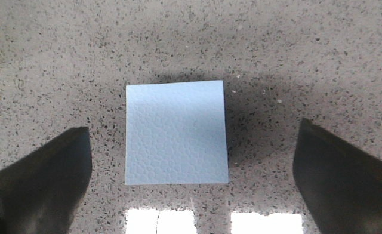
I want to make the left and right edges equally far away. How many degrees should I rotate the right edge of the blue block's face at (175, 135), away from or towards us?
turn it 6° away from us
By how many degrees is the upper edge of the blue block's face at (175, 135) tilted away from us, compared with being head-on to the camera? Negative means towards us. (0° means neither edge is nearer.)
2
